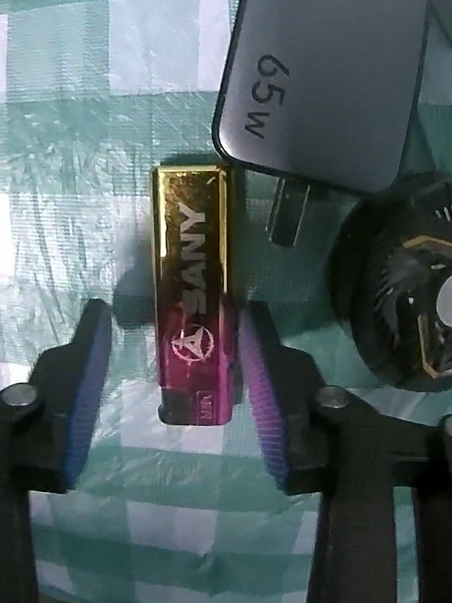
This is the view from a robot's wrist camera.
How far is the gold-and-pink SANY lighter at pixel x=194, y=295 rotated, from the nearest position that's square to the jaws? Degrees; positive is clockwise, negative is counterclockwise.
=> -5
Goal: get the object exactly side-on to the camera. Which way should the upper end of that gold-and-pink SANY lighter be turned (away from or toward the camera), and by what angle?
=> turn it 20° away from the camera
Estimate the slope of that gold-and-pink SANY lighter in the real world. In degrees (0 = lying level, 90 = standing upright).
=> 0°
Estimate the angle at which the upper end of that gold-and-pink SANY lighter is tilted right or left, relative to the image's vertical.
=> 4° left
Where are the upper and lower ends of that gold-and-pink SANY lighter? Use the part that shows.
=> x=184, y=162 and x=204, y=426
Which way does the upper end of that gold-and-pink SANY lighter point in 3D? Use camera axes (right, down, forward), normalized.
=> (-0.06, -0.94, -0.33)
